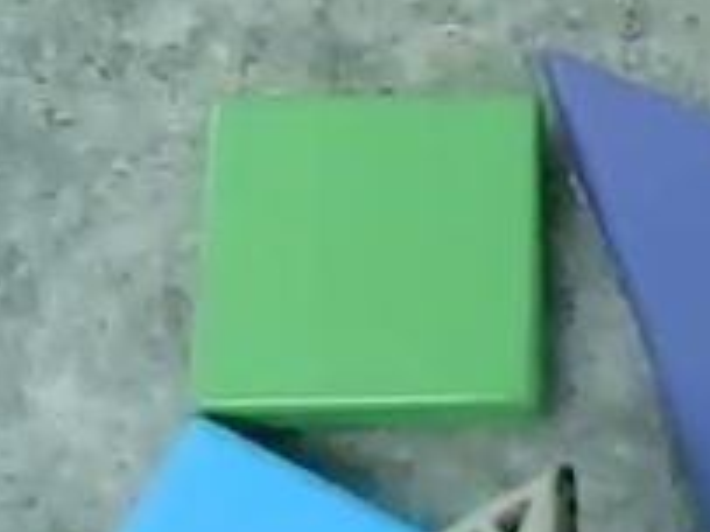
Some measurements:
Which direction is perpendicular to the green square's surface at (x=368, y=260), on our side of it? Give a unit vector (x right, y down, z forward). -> [-0.18, -0.39, -0.90]
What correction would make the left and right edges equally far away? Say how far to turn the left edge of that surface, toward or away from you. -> turn it 11° toward me
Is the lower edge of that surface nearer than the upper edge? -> yes
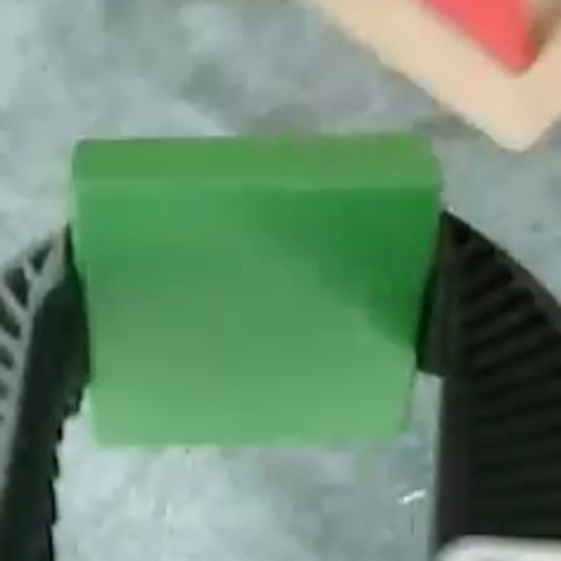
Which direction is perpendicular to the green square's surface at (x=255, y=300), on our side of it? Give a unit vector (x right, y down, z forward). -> [0.06, 0.66, -0.75]
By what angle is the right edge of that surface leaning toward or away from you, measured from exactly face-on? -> 3° away
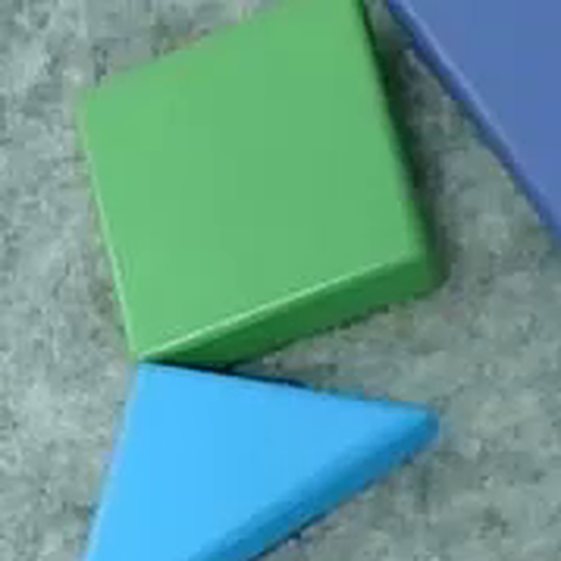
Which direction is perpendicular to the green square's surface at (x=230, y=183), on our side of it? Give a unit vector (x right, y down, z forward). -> [-0.26, -0.39, -0.88]
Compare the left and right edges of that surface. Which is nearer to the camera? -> right
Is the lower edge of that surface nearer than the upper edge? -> yes
